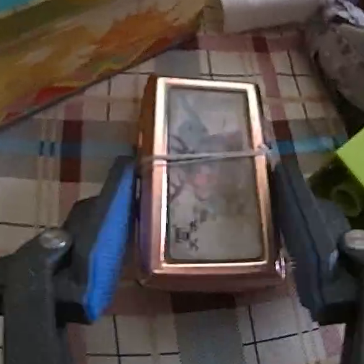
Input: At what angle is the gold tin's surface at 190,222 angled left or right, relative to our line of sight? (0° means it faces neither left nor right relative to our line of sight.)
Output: 6 degrees right
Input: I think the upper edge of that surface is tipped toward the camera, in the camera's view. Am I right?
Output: no
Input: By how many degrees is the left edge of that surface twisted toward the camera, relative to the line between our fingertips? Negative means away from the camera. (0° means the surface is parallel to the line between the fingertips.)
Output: 7
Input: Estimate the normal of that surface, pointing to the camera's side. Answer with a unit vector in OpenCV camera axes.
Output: (0.08, -0.44, -0.89)
